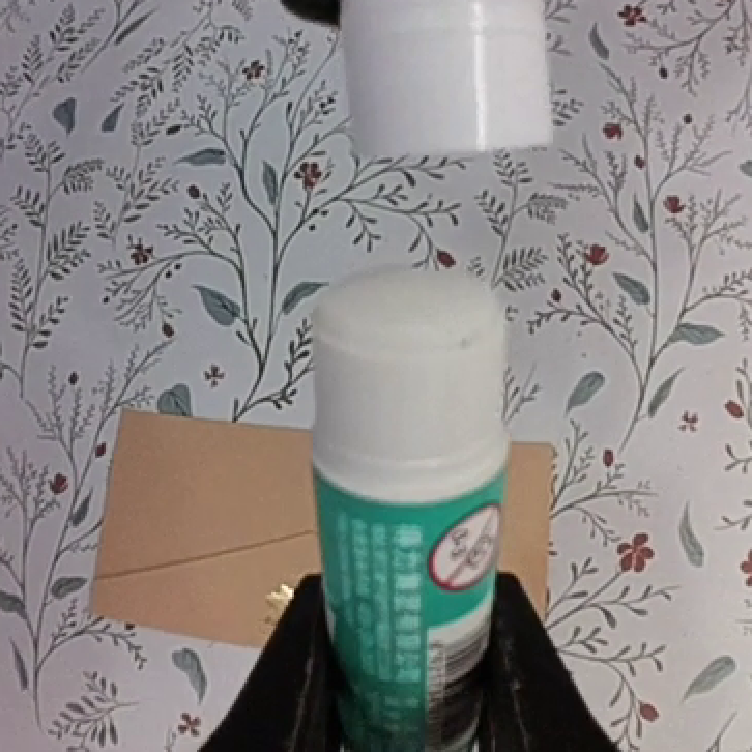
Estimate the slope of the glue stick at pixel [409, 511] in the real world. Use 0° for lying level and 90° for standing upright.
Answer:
42 degrees
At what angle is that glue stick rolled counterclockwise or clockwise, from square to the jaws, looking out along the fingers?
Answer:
1 degree clockwise
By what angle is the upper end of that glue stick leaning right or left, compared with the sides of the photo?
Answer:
0 degrees
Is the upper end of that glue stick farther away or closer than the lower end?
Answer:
Closer
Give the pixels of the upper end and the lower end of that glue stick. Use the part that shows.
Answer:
[411, 272] and [407, 751]
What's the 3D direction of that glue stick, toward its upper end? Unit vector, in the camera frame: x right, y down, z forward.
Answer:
[-0.01, -0.89, -0.46]
